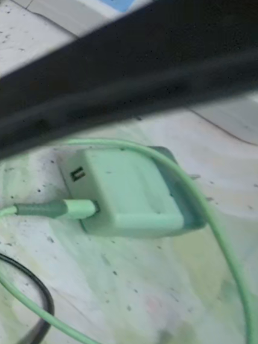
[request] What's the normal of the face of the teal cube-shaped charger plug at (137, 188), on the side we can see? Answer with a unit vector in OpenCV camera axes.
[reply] x=0.51, y=-0.35, z=-0.78
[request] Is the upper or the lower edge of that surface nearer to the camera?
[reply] lower
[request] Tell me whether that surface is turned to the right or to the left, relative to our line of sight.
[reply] right
